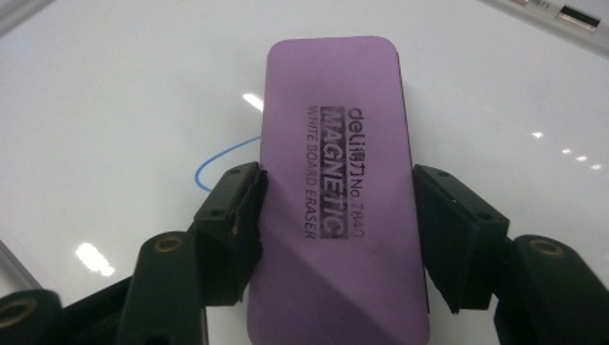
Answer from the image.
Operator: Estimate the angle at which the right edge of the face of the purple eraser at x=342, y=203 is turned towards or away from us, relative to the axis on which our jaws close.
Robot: 4° towards.
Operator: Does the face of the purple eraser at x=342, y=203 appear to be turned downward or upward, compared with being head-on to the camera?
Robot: Up.
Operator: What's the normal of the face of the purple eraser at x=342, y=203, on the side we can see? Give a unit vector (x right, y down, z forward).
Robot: (-0.06, -0.32, -0.94)
